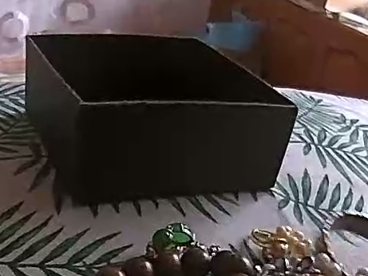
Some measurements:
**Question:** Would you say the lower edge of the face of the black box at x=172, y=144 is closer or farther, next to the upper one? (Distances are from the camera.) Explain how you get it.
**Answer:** Normal (right, down, forward): [0.43, 0.45, -0.78]
Result: Farther.

